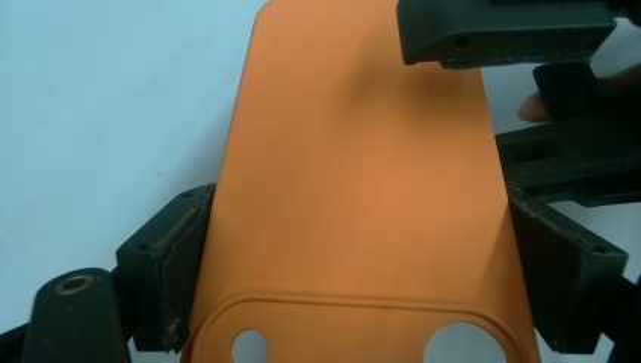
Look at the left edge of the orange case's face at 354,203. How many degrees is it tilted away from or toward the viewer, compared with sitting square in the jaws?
1 deg away from the viewer
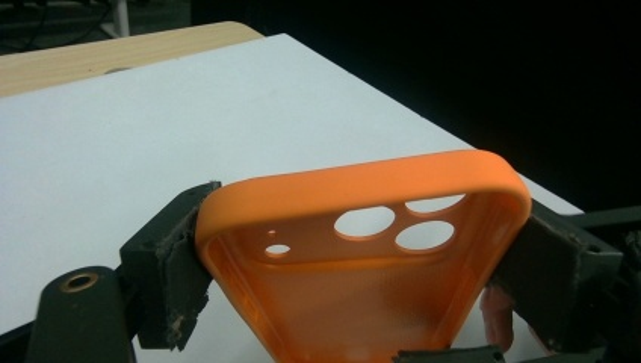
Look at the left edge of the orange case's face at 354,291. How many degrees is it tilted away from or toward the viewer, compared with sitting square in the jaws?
4 deg toward the viewer
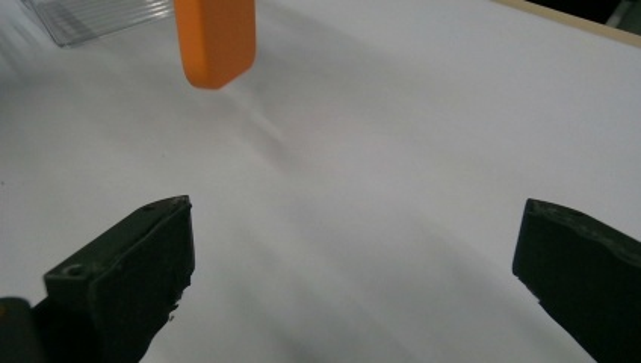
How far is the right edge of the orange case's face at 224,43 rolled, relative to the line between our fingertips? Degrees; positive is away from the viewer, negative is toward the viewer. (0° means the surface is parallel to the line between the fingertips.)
70
